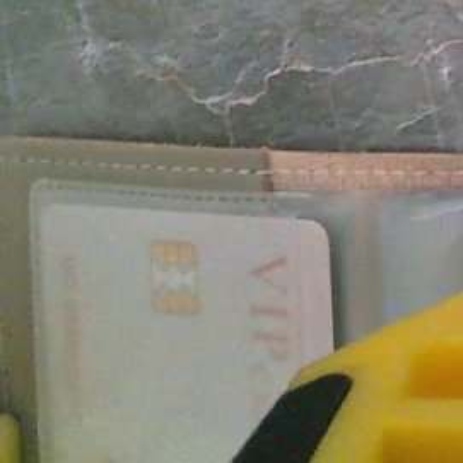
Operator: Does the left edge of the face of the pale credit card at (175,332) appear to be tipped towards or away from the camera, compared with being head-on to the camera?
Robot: Away from the camera
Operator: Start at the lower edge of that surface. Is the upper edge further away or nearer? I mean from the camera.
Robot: Nearer
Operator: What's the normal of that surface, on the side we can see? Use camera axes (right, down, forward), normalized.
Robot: [-0.60, 0.19, -0.77]
